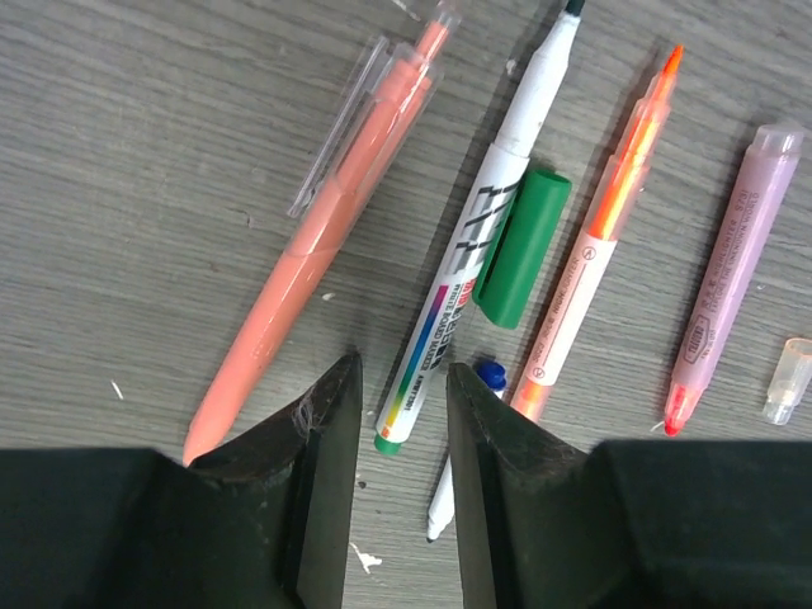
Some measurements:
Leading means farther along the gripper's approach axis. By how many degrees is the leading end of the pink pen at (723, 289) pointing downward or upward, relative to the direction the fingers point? Up by 72 deg.
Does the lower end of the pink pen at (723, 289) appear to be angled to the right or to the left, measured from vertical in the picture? Left.
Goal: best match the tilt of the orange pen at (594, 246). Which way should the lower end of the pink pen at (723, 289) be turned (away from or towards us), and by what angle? Turn it towards us by 11 deg.
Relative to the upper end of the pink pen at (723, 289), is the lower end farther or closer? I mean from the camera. Farther.
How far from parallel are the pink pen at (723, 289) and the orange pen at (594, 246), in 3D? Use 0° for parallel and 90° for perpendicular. 14 deg.
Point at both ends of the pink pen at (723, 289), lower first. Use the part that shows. (667, 434) and (786, 124)
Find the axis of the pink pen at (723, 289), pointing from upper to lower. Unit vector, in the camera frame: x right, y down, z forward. (0.01, 0.84, 0.54)
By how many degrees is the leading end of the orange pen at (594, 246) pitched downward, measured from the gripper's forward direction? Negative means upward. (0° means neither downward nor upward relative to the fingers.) -69
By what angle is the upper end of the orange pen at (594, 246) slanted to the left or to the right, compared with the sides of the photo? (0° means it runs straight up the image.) Right by 23 deg.
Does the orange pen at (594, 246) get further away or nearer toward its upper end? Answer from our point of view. Nearer.
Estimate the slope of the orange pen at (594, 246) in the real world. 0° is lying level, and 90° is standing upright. 1 deg.
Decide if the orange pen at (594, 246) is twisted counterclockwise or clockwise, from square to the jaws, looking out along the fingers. CW.
